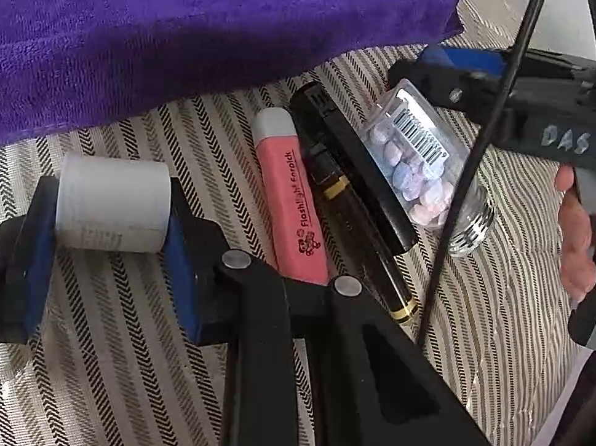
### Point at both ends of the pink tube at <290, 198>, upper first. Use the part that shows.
<268, 108> and <304, 289>

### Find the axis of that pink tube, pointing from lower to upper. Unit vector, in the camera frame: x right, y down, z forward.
x=-0.21, y=-0.96, z=0.16

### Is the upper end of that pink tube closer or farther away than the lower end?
Farther away

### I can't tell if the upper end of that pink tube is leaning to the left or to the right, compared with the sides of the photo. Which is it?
Left

